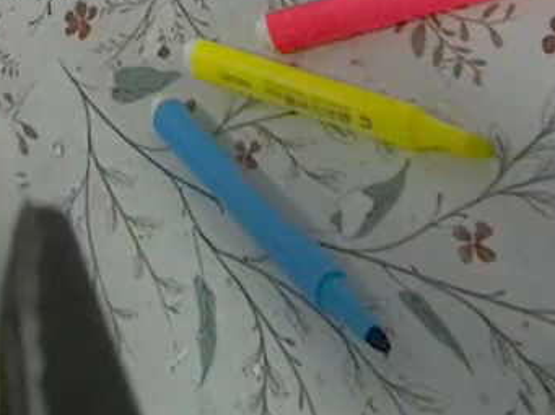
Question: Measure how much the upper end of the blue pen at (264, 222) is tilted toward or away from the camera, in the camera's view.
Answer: 33 deg away from the camera

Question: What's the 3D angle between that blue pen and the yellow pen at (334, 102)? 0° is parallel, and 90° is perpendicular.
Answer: 22 deg

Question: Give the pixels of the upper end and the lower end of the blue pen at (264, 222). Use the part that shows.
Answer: (156, 107) and (387, 352)

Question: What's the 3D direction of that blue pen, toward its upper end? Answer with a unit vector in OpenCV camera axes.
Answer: x=-0.63, y=-0.57, z=0.53

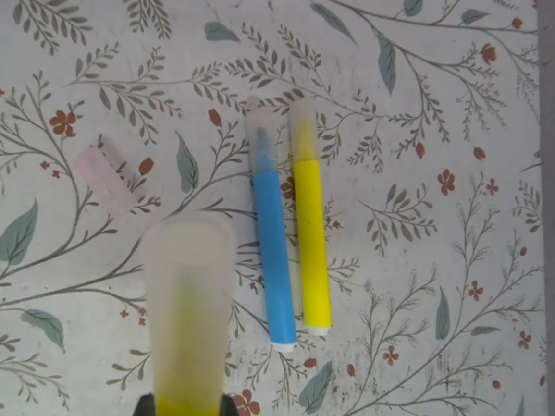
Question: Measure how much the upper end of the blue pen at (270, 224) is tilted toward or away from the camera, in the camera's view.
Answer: 5 deg away from the camera

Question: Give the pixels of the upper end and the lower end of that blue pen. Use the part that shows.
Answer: (256, 98) and (284, 352)

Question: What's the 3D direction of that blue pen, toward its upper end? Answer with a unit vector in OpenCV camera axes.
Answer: x=-0.12, y=-0.98, z=0.13

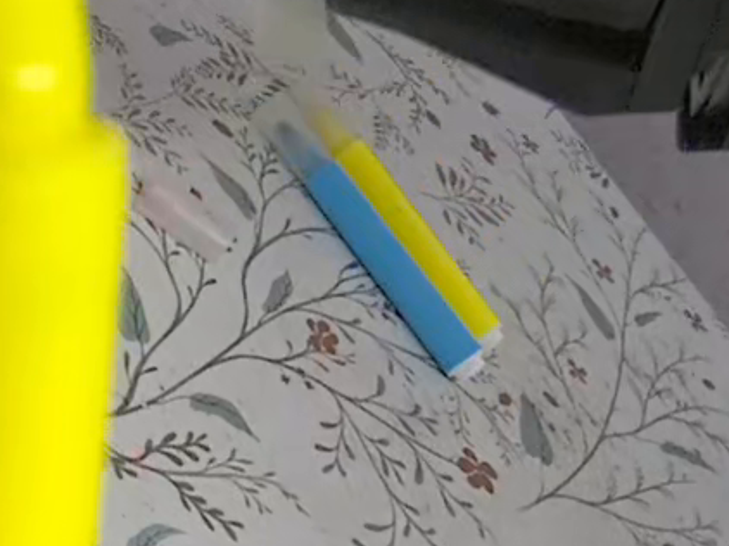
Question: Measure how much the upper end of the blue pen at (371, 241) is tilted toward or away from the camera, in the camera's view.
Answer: 10 deg away from the camera

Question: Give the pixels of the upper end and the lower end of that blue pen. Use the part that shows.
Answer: (273, 112) and (473, 373)

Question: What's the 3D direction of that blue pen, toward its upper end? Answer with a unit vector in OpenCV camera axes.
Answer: x=-0.60, y=-0.78, z=0.16

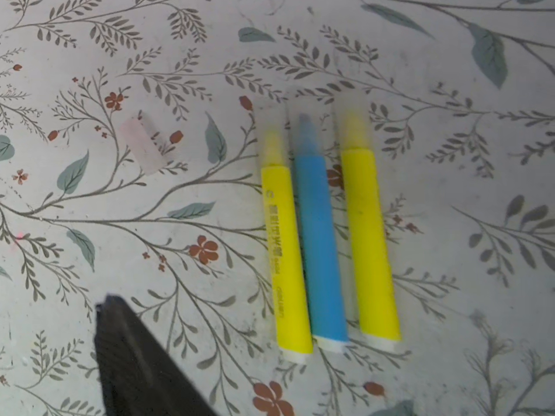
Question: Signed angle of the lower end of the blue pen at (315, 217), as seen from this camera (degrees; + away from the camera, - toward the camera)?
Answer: -9

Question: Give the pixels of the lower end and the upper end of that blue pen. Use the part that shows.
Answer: (329, 351) and (303, 99)

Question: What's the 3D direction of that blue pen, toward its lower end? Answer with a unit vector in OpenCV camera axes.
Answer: x=0.00, y=0.99, z=-0.15

